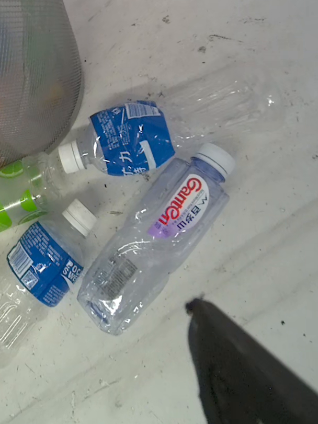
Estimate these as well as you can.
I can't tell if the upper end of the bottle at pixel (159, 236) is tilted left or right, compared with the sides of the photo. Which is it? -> Right
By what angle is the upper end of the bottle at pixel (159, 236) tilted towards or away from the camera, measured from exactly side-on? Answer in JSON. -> {"direction": "none", "degrees": 0}
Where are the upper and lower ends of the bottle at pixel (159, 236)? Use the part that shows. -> (222, 149) and (96, 323)
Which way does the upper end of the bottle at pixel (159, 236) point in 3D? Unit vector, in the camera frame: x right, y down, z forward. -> x=0.60, y=-0.80, z=0.05
